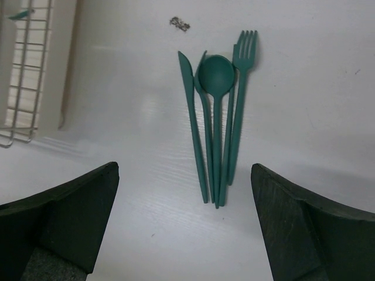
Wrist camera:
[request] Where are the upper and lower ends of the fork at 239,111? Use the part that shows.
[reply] 248,30 and 230,185
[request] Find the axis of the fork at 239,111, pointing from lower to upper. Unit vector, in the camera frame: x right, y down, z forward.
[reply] x=0.09, y=-0.99, z=-0.11
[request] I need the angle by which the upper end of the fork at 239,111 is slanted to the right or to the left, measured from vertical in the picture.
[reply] 7 deg right
